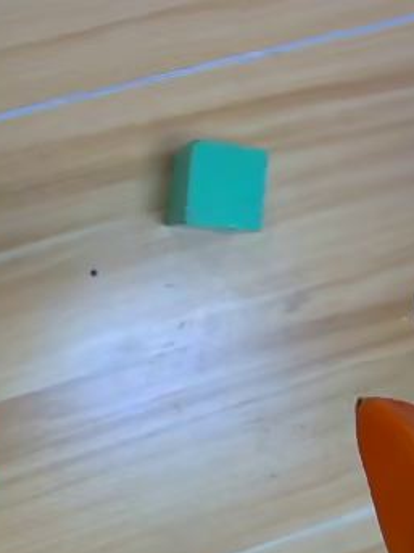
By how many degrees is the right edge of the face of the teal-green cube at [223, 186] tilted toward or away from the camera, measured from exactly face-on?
19° away.
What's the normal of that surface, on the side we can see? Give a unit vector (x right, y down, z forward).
(0.30, 0.04, -0.95)
